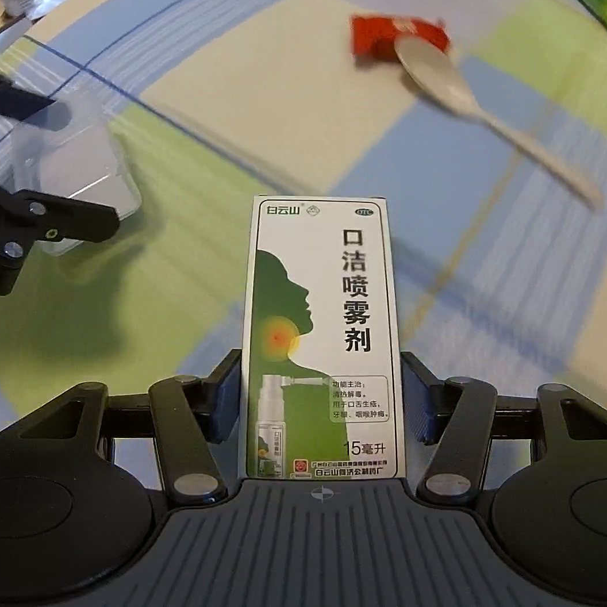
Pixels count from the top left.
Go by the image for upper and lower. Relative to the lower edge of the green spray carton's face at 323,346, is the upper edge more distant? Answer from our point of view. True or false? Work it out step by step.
Normal (right, down, forward): (0.00, -0.41, -0.91)
Result: true

